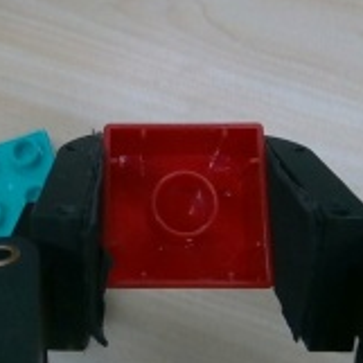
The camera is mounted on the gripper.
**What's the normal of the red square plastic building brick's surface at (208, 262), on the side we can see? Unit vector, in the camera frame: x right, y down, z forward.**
[0.00, -0.33, -0.94]

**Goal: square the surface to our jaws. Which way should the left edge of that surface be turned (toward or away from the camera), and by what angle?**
turn it toward the camera by 5°

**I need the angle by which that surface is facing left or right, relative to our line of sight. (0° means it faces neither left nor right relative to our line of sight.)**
right by 3°

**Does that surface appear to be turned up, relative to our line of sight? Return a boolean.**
true

